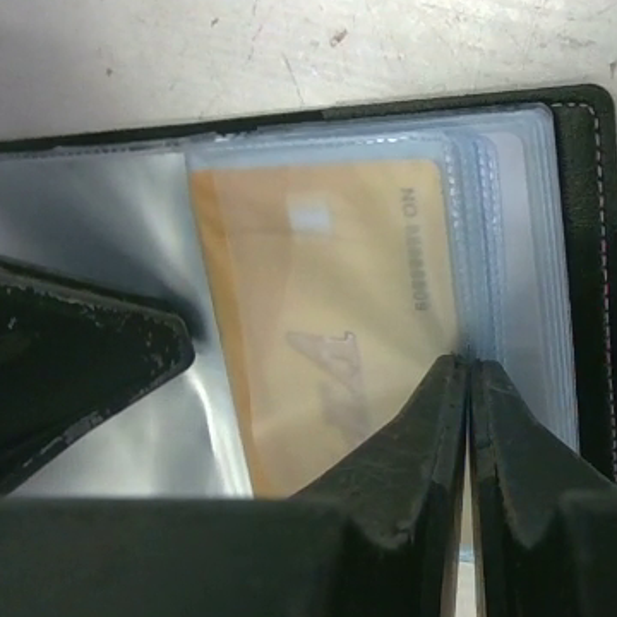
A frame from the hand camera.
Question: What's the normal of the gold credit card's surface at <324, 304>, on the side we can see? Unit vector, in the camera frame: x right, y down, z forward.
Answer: [-0.44, 0.31, -0.84]

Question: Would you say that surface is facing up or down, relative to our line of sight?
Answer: Down

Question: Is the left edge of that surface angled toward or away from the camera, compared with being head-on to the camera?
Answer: Away from the camera

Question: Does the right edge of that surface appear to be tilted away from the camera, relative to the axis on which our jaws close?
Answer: No

